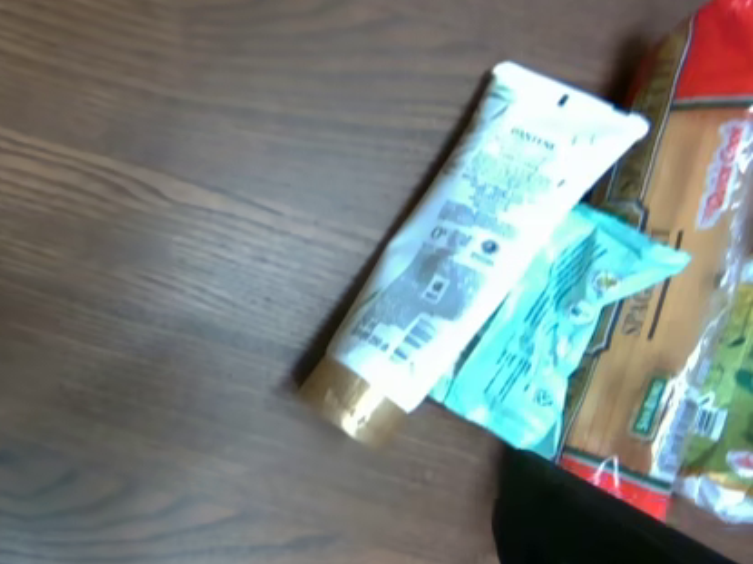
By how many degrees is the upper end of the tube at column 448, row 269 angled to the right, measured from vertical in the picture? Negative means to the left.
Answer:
35
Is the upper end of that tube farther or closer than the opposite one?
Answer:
farther
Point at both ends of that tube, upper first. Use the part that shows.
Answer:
column 575, row 87 and column 338, row 425
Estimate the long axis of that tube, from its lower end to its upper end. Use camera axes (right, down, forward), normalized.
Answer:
[0.54, -0.78, 0.32]
